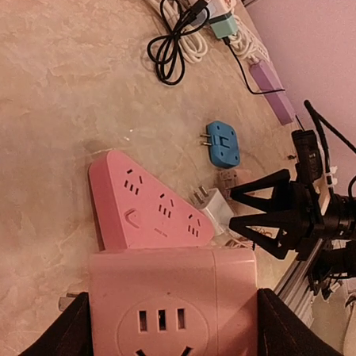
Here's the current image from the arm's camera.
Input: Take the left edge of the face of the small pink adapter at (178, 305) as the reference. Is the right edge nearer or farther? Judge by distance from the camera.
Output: Farther
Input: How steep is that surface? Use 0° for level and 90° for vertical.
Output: 35 degrees
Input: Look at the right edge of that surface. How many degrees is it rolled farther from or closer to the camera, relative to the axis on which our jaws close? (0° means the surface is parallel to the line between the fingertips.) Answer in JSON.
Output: {"direction": "farther", "degrees": 8}
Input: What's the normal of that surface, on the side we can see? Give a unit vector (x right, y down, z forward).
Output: (0.15, -0.22, -0.96)
